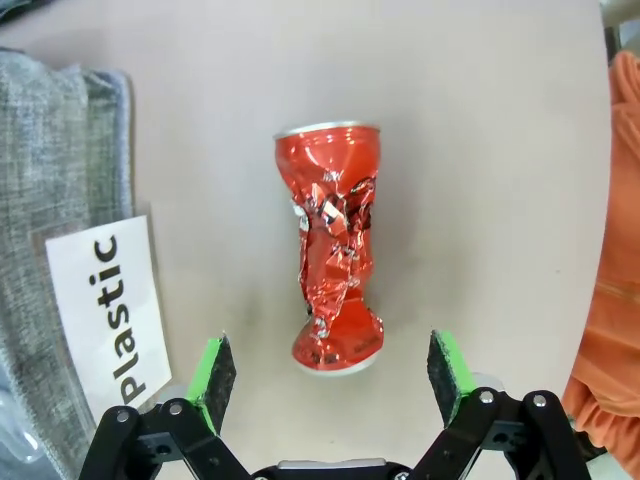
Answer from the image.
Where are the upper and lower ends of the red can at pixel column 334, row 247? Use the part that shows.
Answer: column 320, row 124 and column 346, row 370
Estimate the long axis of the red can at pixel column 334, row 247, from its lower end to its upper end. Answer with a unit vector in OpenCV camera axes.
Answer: (-0.11, -0.96, -0.27)
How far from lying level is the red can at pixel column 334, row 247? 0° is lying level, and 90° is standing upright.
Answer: 3°
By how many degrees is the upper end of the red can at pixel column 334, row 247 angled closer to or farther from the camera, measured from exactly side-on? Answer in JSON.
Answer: {"direction": "closer", "degrees": 19}
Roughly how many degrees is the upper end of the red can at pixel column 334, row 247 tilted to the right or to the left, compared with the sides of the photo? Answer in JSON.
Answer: {"direction": "left", "degrees": 6}
